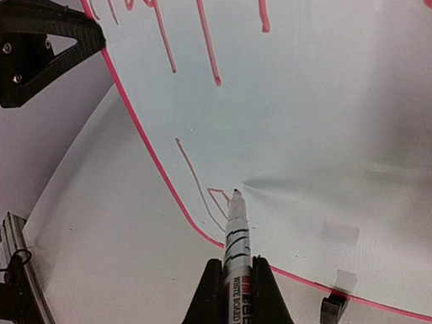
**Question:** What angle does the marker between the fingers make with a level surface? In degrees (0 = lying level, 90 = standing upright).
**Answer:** 38 degrees

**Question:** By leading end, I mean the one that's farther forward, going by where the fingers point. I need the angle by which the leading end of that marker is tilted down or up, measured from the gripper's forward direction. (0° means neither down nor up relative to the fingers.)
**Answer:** down by 13 degrees

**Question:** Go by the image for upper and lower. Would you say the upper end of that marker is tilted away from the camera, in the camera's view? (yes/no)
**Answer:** yes

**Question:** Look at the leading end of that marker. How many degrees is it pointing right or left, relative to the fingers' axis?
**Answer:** left by 1 degree

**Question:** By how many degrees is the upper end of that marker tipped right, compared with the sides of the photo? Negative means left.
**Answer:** -1

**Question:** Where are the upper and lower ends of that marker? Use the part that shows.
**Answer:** (236, 189) and (239, 323)

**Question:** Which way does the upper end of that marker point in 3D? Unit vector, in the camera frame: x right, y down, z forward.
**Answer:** [0.06, -0.36, 0.93]

